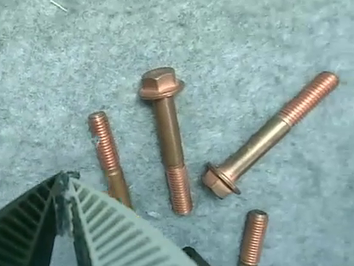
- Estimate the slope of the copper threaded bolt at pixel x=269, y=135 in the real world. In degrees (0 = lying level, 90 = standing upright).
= 6 degrees
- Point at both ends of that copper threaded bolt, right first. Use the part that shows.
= x=333, y=73 and x=212, y=190
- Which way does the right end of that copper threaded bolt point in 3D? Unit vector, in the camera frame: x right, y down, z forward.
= (0.70, -0.71, 0.06)
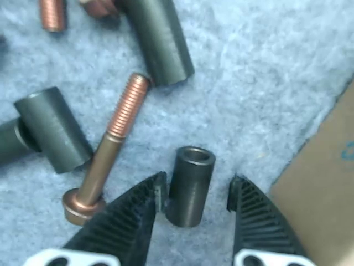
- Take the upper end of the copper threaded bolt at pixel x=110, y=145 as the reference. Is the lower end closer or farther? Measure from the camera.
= farther
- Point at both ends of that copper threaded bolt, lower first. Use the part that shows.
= x=75, y=224 and x=141, y=75
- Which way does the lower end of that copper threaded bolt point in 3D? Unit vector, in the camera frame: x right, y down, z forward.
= (-0.44, 0.86, 0.27)
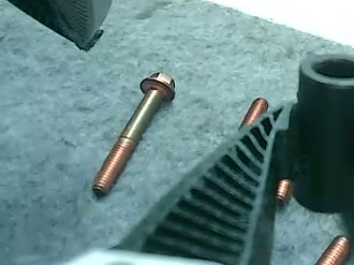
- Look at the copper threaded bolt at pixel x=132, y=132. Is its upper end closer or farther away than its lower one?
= farther away
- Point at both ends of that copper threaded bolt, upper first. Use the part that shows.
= x=166, y=74 and x=96, y=195
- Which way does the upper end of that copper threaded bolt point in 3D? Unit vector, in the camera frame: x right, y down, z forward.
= (0.35, -0.78, 0.51)
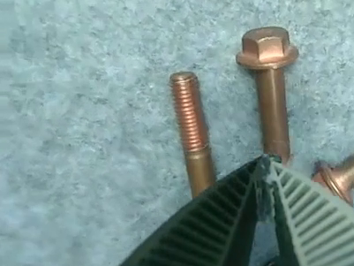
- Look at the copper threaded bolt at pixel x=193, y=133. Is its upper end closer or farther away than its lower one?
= closer
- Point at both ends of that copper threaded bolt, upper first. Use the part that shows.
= x=181, y=72 and x=205, y=194
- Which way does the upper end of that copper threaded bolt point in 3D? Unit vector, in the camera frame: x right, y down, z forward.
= (-0.20, -0.93, -0.31)
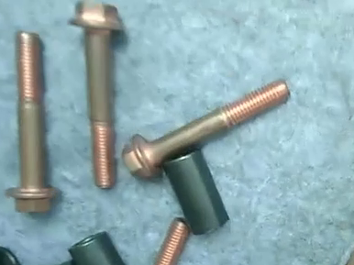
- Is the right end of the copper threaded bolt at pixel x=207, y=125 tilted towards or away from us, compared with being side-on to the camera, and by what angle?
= towards by 5 degrees
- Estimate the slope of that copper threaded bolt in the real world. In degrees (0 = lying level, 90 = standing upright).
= 6 degrees
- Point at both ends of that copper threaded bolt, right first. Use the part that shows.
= x=287, y=86 and x=126, y=165
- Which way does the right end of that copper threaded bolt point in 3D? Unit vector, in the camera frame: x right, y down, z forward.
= (0.88, -0.45, -0.16)
